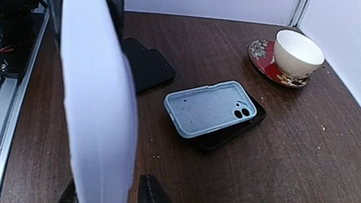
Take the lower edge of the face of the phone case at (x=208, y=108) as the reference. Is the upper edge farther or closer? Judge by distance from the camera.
farther
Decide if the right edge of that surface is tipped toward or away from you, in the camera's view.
away
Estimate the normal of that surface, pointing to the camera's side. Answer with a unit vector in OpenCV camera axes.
x=0.31, y=-0.62, z=-0.72
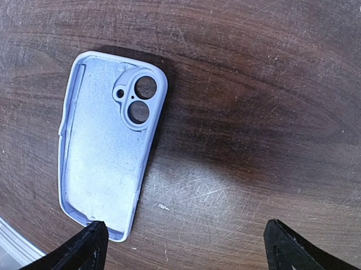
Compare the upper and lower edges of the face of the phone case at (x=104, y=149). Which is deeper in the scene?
lower
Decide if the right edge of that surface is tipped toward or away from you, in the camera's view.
toward
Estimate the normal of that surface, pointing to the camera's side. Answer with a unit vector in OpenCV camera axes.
x=-0.18, y=0.19, z=-0.96
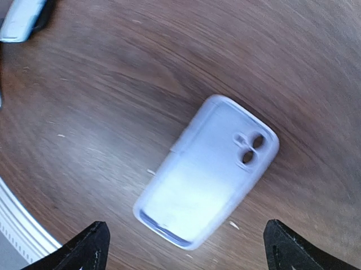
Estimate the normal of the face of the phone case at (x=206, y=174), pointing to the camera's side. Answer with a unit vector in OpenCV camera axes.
x=-0.12, y=0.03, z=-0.99
